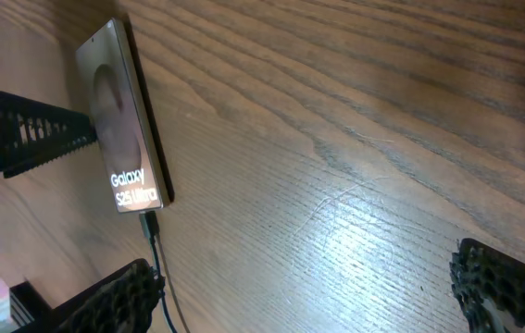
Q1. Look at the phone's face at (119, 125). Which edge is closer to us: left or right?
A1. right

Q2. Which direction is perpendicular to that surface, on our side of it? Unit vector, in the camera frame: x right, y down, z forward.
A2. [-0.61, 0.18, -0.77]

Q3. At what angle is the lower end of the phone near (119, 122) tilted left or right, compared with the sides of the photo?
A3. right by 15°

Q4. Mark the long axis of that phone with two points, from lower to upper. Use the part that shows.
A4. (143, 212) and (92, 18)

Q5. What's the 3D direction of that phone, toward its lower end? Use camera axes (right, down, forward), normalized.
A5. [0.23, 0.97, 0.05]

